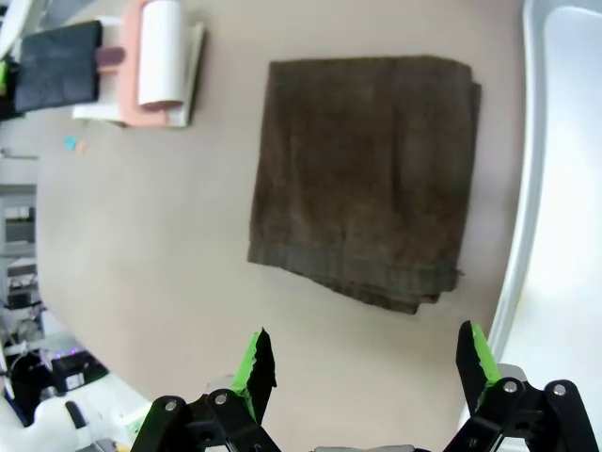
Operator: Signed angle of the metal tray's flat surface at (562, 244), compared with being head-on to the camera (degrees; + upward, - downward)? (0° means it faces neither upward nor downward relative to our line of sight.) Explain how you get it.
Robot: Normal (right, down, forward): (-0.46, 0.04, -0.89)
Result: -5
